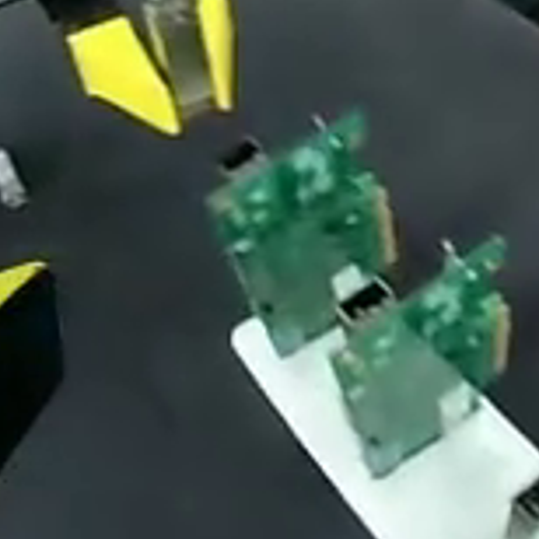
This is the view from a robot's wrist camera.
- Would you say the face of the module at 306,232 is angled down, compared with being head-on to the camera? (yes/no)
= Yes
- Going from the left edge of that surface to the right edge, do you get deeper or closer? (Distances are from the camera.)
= Deeper
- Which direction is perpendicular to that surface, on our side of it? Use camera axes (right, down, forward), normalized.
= [0.49, 0.63, -0.60]
